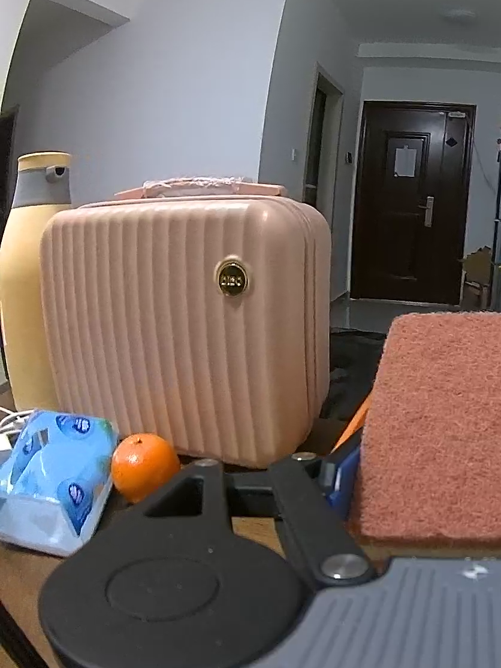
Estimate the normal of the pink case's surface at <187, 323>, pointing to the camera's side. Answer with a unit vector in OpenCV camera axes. [-0.40, 0.26, -0.88]
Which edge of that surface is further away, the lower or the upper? lower
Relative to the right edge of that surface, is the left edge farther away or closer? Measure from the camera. farther away
